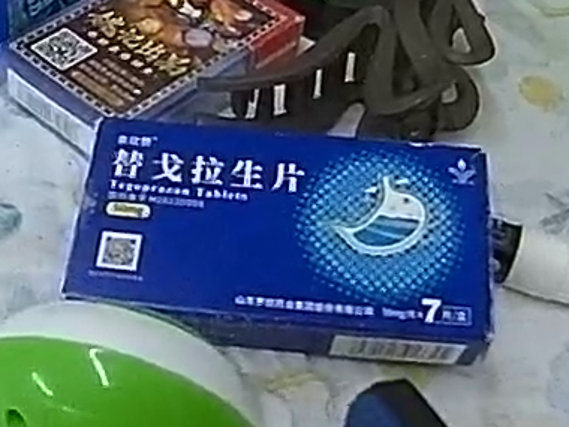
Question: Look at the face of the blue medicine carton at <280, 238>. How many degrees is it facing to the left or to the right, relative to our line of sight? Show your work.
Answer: Normal (right, down, forward): x=0.07, y=-0.49, z=-0.87
Result: 5 degrees right.

